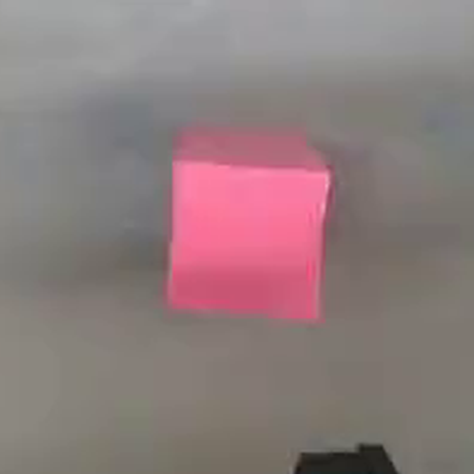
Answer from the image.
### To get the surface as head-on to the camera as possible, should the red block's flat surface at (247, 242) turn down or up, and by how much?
Turn it 15° up.

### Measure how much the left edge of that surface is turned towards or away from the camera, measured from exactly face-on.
1° towards the camera.

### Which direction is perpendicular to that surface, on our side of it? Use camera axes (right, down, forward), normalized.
(0.01, 0.26, -0.97)

